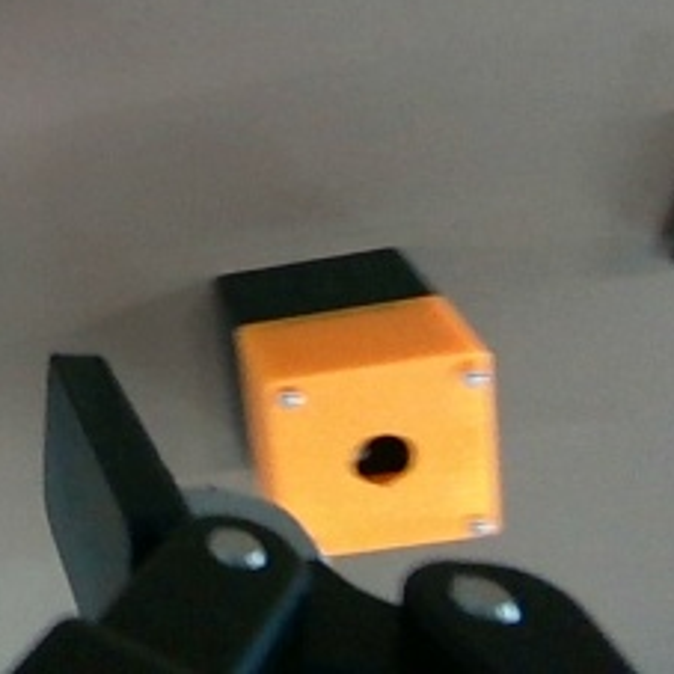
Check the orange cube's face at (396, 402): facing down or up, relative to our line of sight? Down.
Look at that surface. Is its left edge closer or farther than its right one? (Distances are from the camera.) Closer.
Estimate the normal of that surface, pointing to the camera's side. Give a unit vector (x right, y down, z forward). (0.31, 0.57, -0.76)
